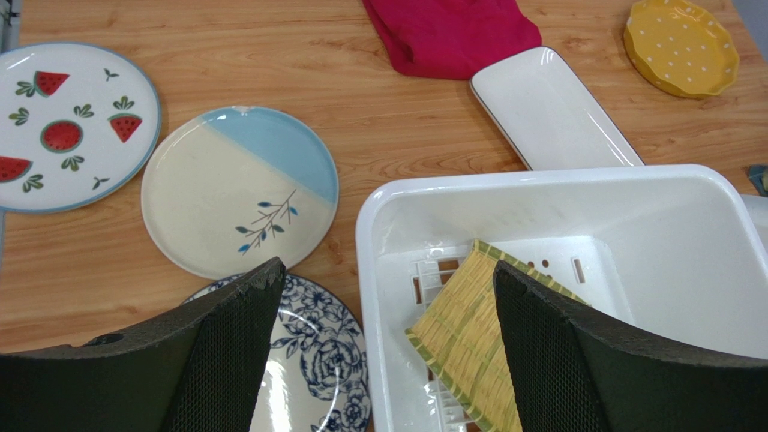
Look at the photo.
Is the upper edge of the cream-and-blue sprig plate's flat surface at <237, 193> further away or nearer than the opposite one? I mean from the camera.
Further away.
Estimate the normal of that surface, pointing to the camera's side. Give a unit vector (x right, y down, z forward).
(0.15, -0.31, -0.94)
